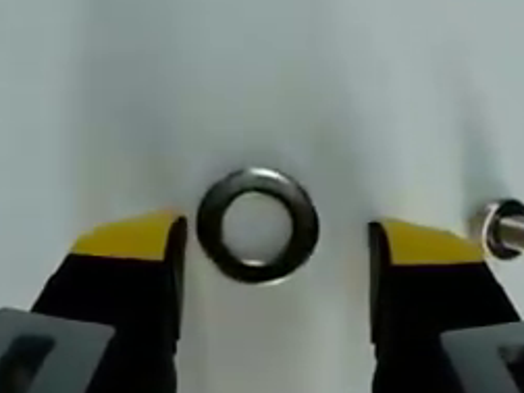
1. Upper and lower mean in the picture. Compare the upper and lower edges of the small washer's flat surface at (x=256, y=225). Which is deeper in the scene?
the lower edge
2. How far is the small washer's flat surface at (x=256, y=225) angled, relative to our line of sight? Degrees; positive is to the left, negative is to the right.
2
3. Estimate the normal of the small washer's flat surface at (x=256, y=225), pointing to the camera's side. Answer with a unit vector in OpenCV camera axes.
[-0.01, 0.07, -1.00]
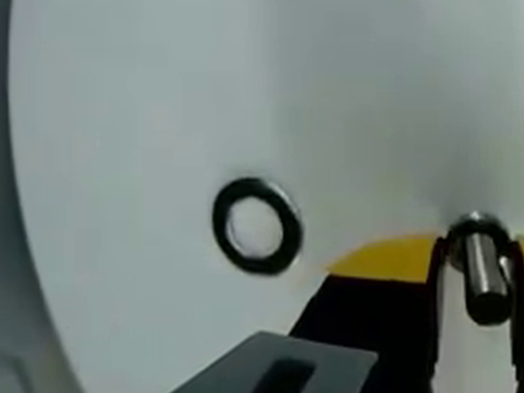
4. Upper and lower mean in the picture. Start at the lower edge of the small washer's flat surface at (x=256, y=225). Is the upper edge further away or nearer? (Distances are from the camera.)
nearer
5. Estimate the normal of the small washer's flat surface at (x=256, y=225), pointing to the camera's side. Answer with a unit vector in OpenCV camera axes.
[-0.42, 0.13, -0.90]
